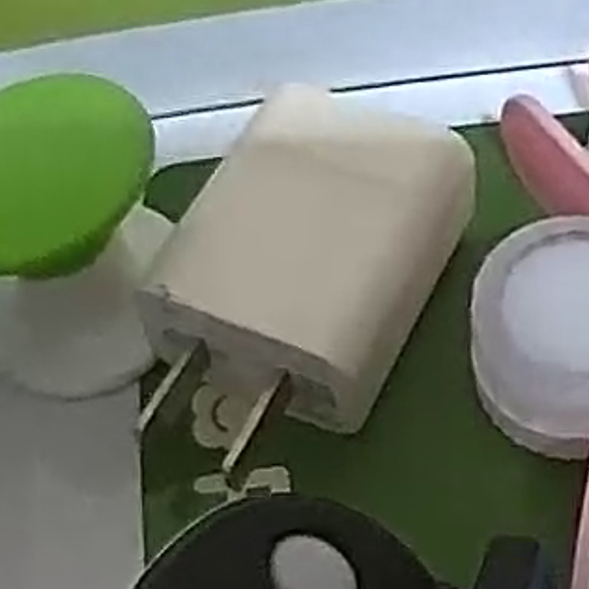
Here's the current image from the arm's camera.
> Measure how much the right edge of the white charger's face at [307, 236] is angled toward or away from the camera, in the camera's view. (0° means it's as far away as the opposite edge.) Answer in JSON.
{"direction": "toward", "degrees": 6}
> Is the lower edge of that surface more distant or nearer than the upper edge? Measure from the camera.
Nearer.
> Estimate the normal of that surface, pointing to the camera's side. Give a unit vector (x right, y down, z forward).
x=-0.10, y=-0.57, z=-0.82
